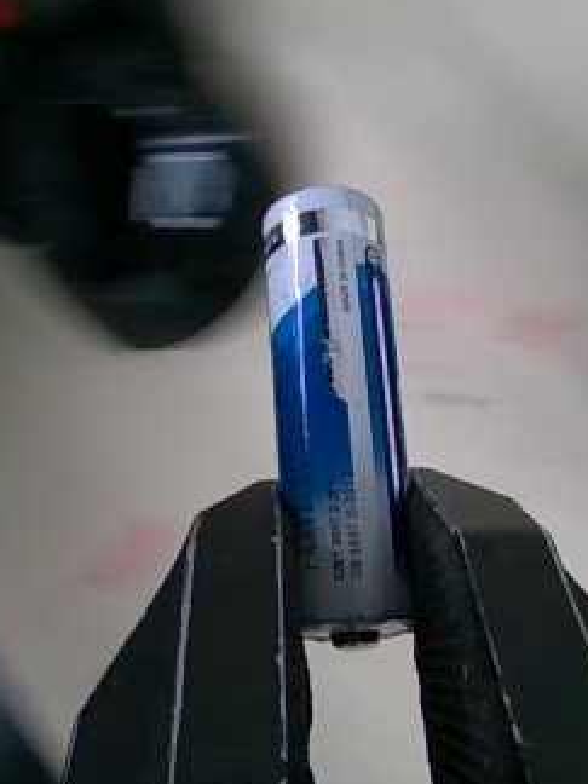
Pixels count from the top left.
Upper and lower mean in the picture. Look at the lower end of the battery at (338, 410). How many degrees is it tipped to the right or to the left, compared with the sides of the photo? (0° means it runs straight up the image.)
right by 7 degrees
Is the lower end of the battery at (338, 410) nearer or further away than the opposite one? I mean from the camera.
nearer
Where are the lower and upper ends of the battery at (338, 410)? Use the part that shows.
(363, 630) and (312, 187)
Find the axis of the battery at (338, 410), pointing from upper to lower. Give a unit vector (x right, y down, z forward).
(0.09, 0.91, -0.41)
